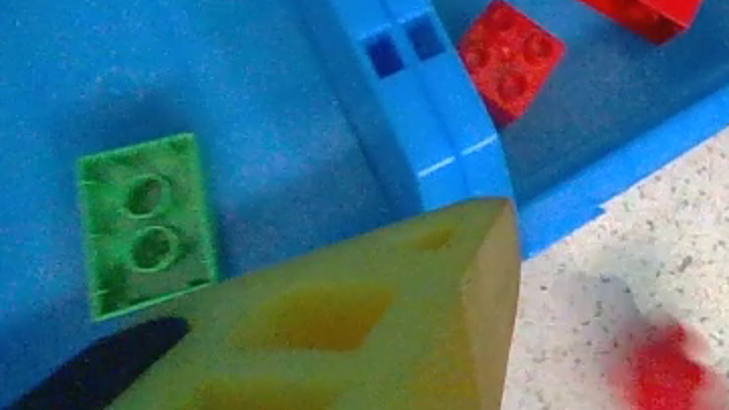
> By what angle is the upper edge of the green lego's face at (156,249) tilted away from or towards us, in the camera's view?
1° away from us
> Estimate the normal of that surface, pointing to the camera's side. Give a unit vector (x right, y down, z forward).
x=0.00, y=-0.05, z=-1.00
